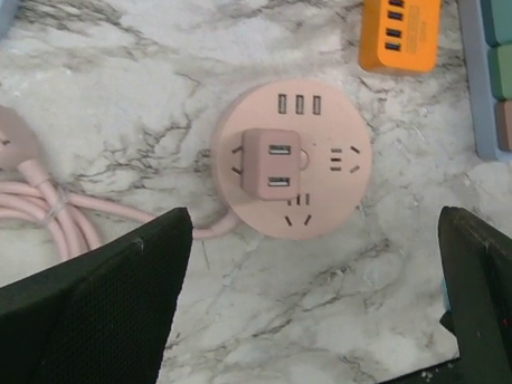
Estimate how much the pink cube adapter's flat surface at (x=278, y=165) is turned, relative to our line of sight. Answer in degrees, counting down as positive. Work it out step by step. Normal (right, down, forward): (0.24, 0.11, -0.96)
Result: 4
